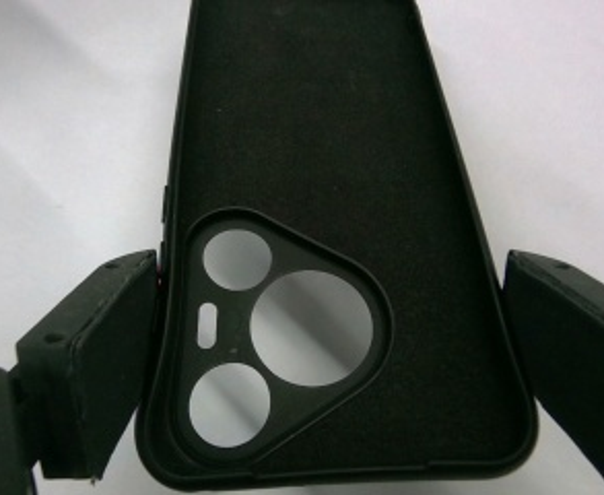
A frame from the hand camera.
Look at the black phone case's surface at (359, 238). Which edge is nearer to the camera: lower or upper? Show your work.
Normal (right, down, forward): x=0.05, y=-0.46, z=-0.89
Result: the lower edge
